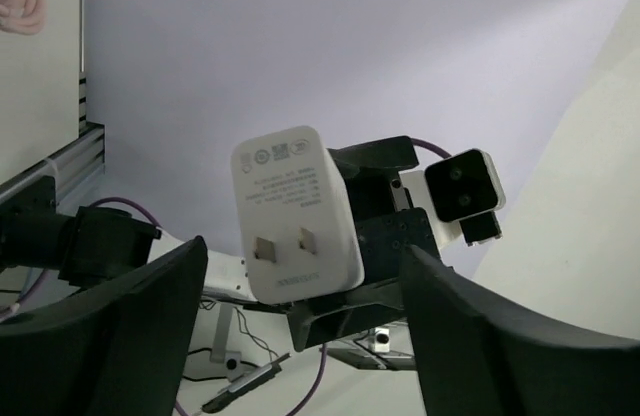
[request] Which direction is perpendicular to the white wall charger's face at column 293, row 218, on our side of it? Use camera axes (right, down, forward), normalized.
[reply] (-0.05, -0.16, -0.99)
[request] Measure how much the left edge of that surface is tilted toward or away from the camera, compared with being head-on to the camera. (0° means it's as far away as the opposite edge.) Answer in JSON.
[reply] {"direction": "away", "degrees": 7}
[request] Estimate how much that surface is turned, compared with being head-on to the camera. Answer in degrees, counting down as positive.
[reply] -8
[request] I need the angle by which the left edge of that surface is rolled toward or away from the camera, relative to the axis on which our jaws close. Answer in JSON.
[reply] {"direction": "away", "degrees": 3}
